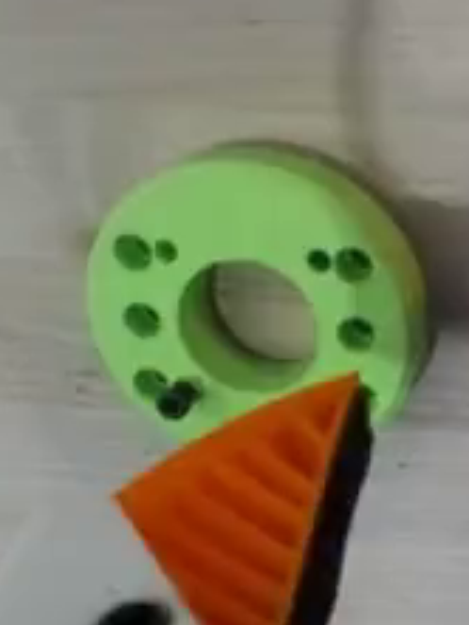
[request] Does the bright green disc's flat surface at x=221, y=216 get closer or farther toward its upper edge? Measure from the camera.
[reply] closer
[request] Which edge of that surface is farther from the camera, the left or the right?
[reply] left
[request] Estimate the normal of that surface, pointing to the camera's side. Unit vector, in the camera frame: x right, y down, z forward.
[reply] (-0.37, 0.36, -0.86)
